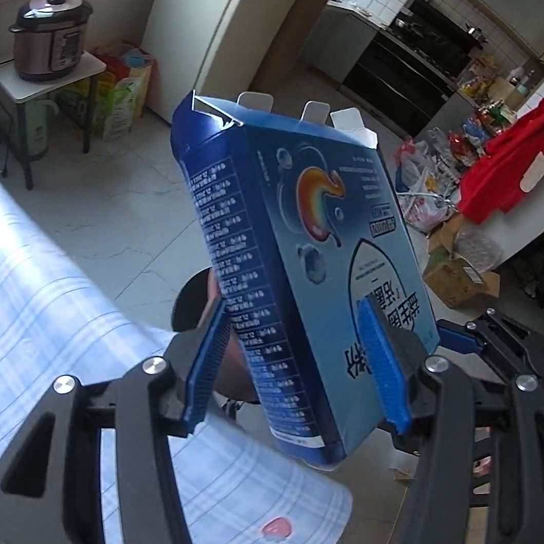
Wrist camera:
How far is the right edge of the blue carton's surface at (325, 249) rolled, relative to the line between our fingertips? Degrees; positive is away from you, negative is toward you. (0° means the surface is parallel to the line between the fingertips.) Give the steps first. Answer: Normal (right, down, forward): x=0.64, y=-0.17, z=-0.75
Line between the fingertips: x=1.00, y=0.01, z=-0.06
Result: 43
